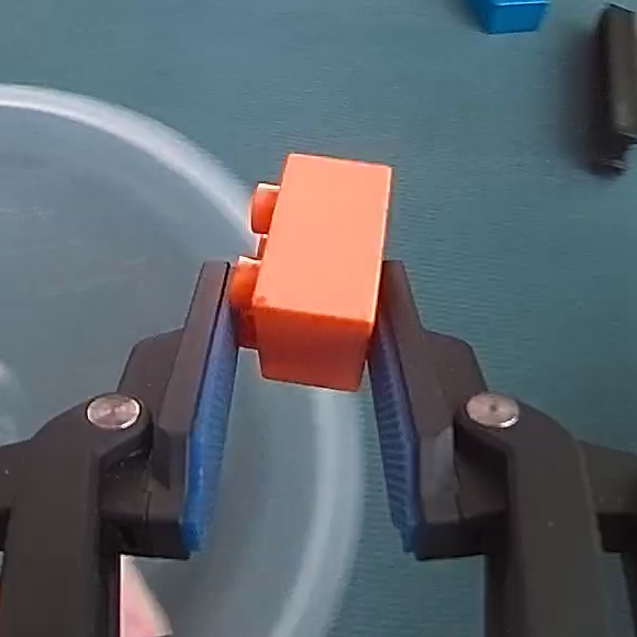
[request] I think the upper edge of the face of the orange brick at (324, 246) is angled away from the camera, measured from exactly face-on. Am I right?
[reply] yes
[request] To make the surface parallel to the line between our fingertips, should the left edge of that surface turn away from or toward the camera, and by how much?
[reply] turn it 3° away from the camera
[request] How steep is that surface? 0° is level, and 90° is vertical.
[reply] 7°
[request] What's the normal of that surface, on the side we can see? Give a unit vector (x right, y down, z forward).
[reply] [0.09, -0.36, -0.93]
